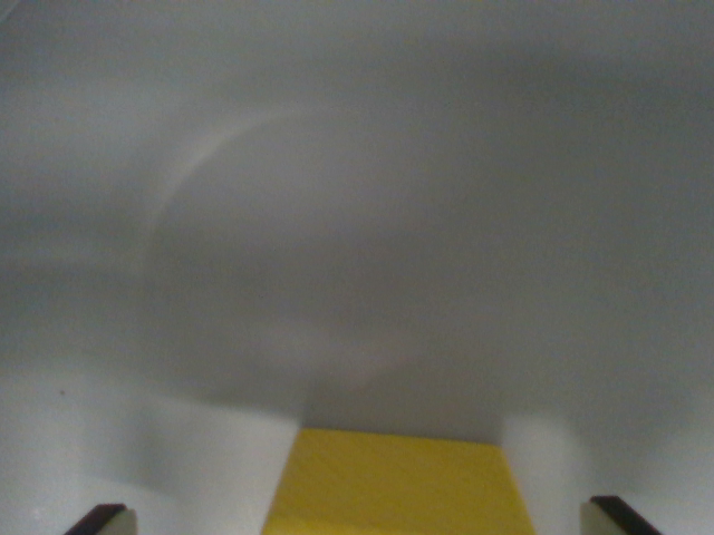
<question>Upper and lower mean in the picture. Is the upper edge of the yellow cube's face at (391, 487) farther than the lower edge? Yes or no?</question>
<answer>Yes</answer>
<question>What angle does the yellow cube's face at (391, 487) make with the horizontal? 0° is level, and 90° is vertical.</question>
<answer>88°</answer>
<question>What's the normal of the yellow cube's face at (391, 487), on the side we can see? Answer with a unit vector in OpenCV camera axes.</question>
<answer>(0.07, -0.99, -0.10)</answer>
